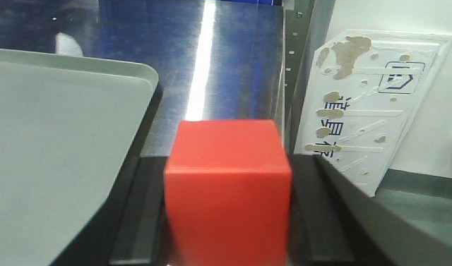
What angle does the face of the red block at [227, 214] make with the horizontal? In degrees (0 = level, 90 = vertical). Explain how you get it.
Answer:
Normal (right, down, forward): (0.04, 0.52, -0.85)
Up: (0.03, -0.67, -0.74)
Result: 73°
